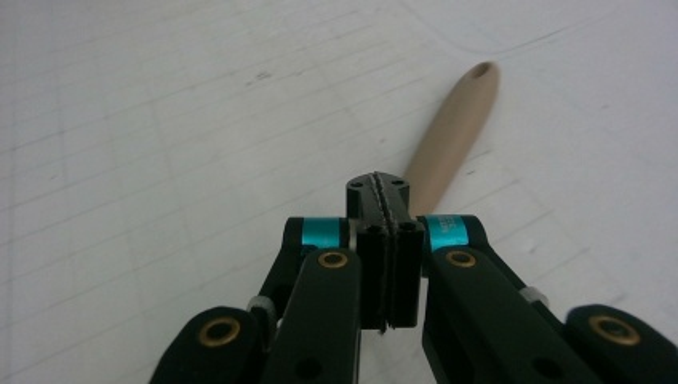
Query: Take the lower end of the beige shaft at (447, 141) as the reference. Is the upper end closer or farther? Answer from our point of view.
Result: Farther
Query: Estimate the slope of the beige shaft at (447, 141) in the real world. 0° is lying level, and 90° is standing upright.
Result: 3°
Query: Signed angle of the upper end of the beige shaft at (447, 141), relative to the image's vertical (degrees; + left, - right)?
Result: -29
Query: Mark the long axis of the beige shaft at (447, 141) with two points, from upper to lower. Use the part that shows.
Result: (492, 62) and (408, 212)
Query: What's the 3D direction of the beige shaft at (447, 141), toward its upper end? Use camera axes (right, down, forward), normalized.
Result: [0.52, -0.76, 0.39]
